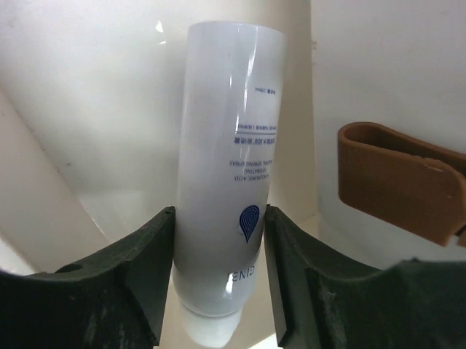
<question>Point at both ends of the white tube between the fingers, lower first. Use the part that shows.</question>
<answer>(x=211, y=316) and (x=238, y=23)</answer>
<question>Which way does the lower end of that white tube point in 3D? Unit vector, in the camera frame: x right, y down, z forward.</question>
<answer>(-0.09, 0.94, 0.32)</answer>
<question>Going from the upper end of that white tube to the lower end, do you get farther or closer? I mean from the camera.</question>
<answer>farther</answer>
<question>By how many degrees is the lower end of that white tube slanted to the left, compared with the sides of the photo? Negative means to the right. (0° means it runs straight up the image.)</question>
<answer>5</answer>
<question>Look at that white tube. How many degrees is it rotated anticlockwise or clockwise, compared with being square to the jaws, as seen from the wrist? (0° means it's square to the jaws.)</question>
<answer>clockwise by 8°</answer>
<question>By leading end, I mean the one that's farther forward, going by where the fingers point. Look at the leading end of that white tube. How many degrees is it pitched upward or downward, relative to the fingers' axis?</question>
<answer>upward by 59°</answer>
